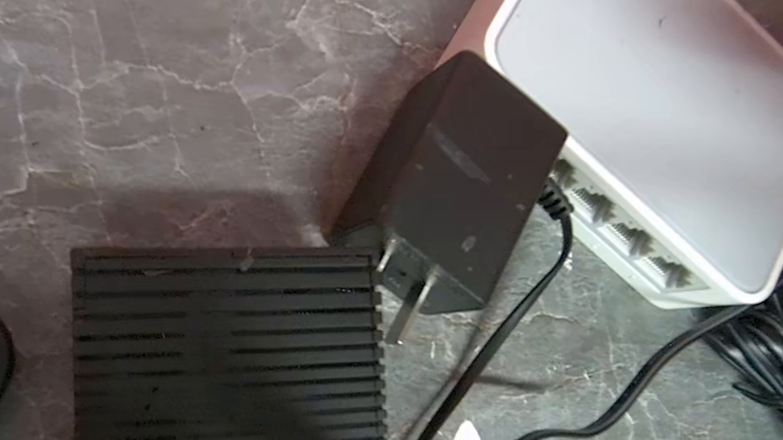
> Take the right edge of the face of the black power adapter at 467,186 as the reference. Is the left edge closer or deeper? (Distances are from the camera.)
Closer
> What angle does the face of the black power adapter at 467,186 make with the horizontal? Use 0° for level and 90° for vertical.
1 degree
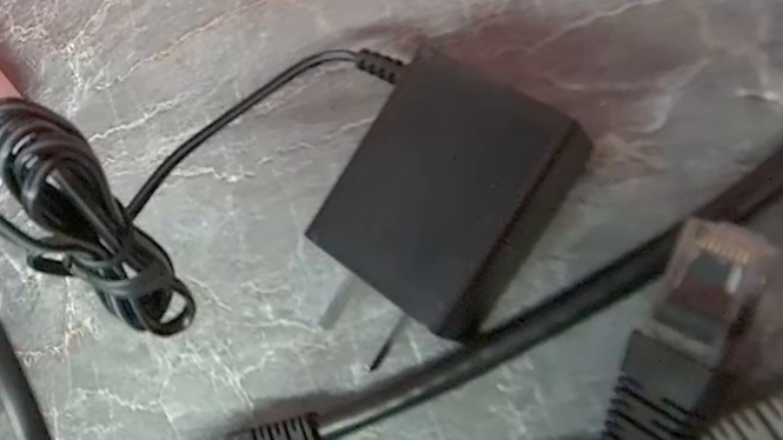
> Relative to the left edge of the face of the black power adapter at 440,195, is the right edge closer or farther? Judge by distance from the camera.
Closer
